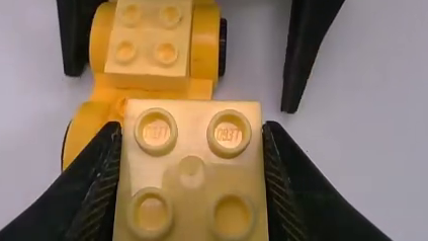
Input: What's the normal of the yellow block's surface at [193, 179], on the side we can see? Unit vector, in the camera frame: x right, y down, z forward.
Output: (0.06, -0.21, -0.98)
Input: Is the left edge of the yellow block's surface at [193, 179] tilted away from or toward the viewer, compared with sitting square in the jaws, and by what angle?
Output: 0°
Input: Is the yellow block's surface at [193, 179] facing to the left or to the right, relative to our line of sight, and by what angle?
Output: 1° right
